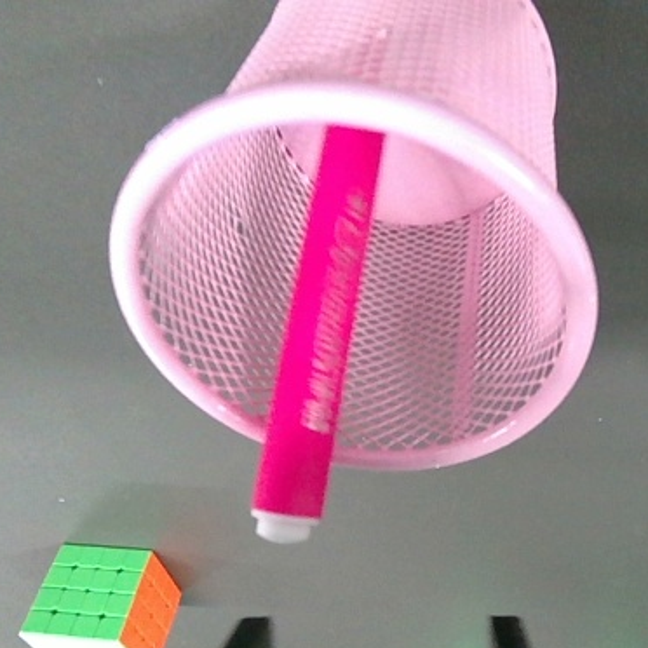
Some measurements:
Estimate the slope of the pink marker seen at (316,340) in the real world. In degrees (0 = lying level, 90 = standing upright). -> 47°
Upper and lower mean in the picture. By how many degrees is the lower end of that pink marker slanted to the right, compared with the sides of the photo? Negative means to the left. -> -11
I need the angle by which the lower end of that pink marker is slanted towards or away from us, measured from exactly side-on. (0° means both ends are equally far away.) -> 2° towards us
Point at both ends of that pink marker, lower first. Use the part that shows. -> (279,543) and (357,127)
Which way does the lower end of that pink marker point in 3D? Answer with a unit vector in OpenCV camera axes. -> x=-0.19, y=0.98, z=-0.06
